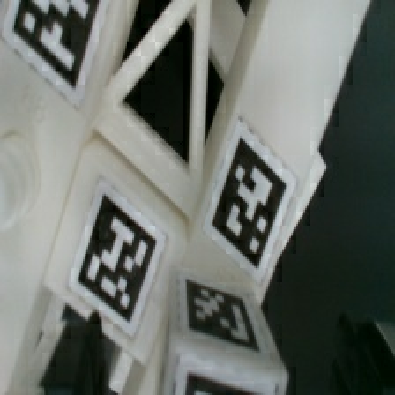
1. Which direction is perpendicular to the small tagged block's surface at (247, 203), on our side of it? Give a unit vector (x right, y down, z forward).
x=0.09, y=0.24, z=-0.97
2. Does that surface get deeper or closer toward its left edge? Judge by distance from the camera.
Closer.
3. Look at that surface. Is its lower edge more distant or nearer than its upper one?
More distant.
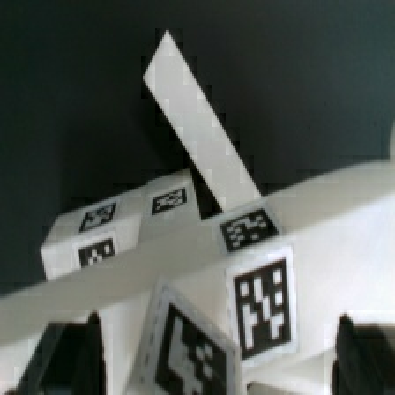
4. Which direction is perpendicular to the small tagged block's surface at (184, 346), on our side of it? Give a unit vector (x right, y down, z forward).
x=0.44, y=-0.81, z=-0.38
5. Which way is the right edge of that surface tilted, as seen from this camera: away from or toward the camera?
Away.
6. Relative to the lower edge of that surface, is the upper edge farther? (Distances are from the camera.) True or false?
True.
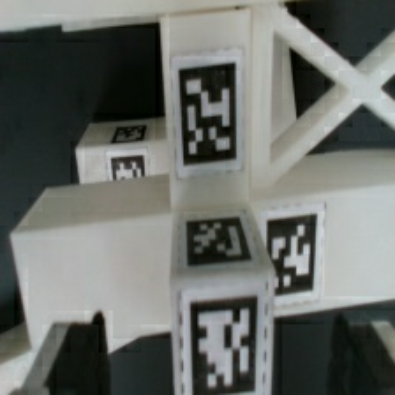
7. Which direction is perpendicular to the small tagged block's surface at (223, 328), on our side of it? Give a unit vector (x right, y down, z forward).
x=0.01, y=0.32, z=-0.95
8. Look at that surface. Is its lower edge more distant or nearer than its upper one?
More distant.
